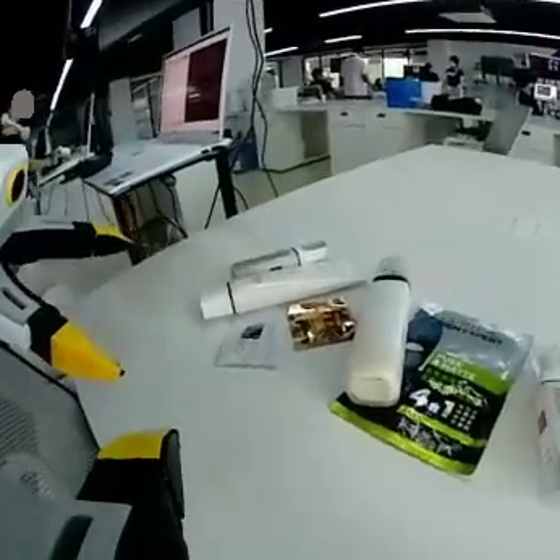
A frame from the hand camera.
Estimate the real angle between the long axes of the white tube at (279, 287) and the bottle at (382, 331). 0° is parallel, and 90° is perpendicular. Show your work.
Ends: right (359, 269); left (200, 305)
Axis, left to right (right, down, forward): (0.95, -0.21, 0.21)
Other ends: upper (396, 257); lower (367, 405)
Other axis, lower to upper: (0.36, -0.57, 0.74)
Result: 52°.
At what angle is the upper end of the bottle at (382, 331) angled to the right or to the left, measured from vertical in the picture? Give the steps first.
Ends: upper (396, 257); lower (367, 405)
Result: Right by 11°.
